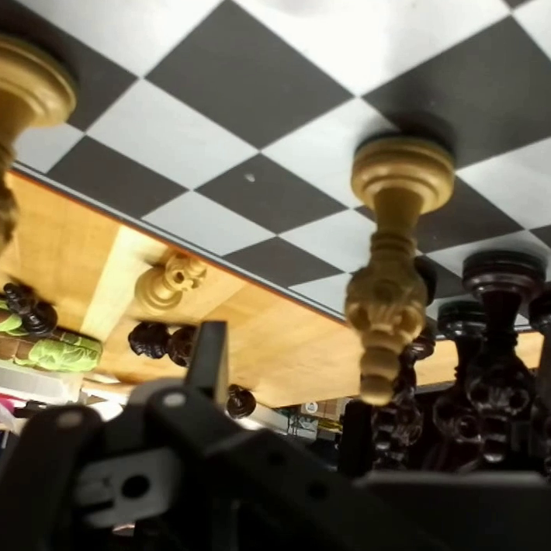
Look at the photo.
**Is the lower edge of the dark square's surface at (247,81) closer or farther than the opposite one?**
farther

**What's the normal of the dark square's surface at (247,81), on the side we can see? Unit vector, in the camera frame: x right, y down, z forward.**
[-0.18, 0.92, -0.36]

